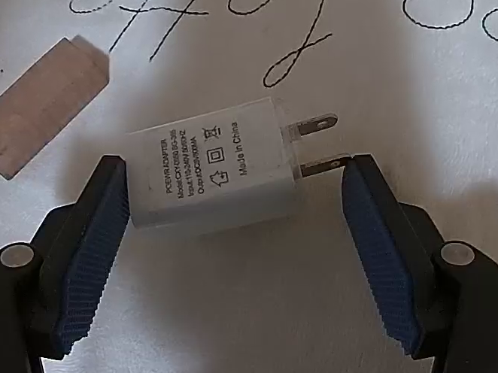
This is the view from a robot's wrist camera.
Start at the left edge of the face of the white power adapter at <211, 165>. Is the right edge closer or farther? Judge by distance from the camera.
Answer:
closer
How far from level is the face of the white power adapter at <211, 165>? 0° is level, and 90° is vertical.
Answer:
4°
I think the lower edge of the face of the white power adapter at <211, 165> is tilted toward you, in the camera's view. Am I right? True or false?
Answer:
true
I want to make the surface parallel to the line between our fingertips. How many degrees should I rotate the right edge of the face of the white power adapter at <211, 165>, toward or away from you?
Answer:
turn it 13° away from me
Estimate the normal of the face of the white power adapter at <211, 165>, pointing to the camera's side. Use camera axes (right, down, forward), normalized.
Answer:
[-0.20, -0.32, -0.93]
